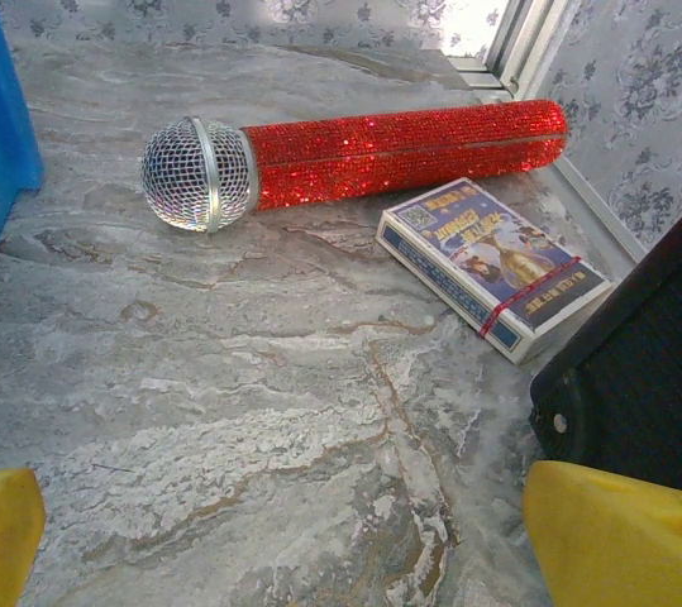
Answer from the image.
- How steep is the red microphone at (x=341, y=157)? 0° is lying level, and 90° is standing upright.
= 2°
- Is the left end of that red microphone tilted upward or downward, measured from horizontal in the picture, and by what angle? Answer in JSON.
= {"direction": "down", "degrees": 9}
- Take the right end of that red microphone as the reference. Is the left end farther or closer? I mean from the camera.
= Closer
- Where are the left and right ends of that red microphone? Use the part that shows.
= (x=142, y=187) and (x=567, y=124)
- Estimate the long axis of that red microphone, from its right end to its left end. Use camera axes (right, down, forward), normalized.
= (-0.86, 0.23, -0.45)
